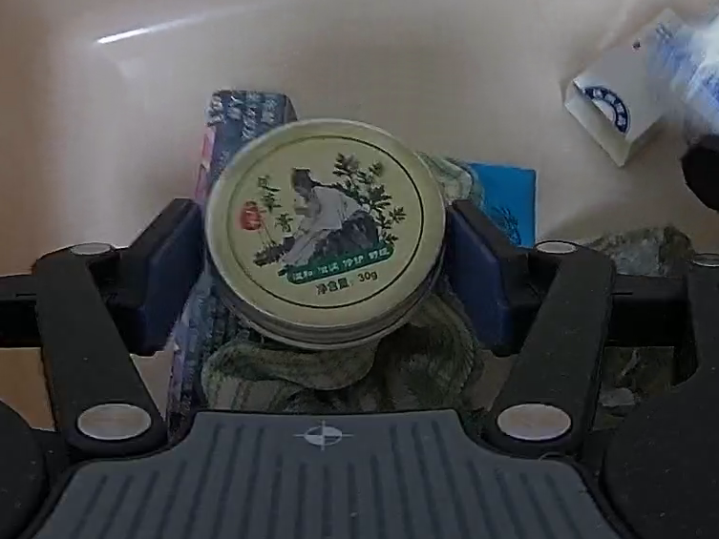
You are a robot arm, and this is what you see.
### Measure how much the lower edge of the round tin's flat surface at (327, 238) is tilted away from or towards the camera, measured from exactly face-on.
22 degrees towards.

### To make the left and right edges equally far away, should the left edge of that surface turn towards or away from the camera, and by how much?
Turn it 4 degrees towards the camera.

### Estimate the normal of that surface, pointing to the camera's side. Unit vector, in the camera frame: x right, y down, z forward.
[-0.03, -0.34, -0.94]

